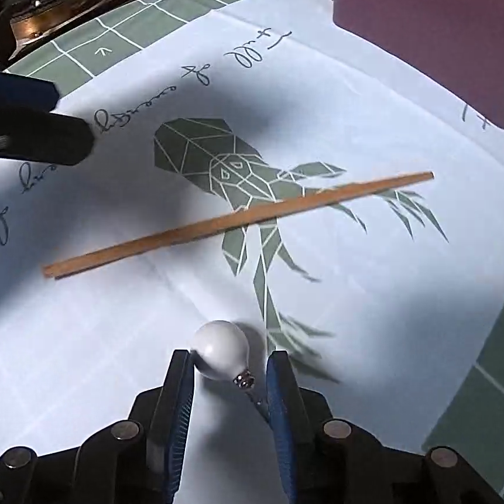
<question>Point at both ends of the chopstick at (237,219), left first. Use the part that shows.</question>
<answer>(43,275) and (432,173)</answer>
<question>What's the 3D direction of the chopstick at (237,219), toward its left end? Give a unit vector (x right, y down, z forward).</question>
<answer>[-0.96, 0.26, -0.14]</answer>
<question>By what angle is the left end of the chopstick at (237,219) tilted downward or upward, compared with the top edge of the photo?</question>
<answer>Downward by 15 deg.</answer>
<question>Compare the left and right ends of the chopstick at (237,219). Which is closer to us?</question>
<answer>The left end.</answer>
